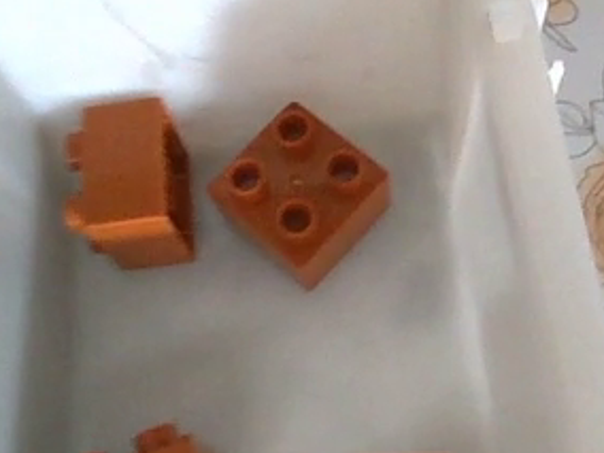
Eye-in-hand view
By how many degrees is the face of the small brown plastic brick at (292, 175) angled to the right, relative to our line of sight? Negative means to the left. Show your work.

Normal (right, down, forward): x=-0.08, y=-0.36, z=-0.93
Result: -6

